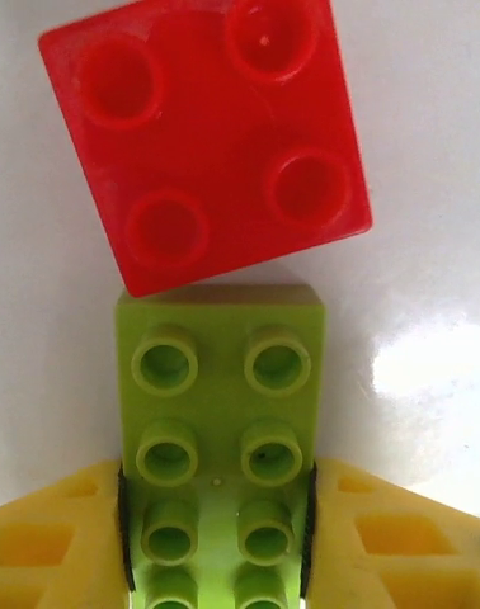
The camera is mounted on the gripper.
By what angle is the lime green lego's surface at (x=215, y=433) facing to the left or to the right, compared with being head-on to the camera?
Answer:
To the right by 1 deg.
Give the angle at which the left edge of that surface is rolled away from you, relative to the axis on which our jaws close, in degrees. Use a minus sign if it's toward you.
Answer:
-1
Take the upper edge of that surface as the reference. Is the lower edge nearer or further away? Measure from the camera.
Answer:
Further away.
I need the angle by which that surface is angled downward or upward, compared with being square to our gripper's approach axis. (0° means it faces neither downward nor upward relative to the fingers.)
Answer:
Upward by 7 deg.
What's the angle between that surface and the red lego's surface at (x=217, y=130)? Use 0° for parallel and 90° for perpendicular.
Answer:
2 deg.
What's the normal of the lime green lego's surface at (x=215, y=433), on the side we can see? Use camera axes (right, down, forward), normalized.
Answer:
(0.06, 0.33, -0.94)
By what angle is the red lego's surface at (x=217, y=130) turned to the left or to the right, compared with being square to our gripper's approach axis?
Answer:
To the right by 2 deg.
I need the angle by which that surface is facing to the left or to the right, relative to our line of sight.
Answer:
To the right by 2 deg.
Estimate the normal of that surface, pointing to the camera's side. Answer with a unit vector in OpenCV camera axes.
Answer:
(0.08, 0.35, -0.93)
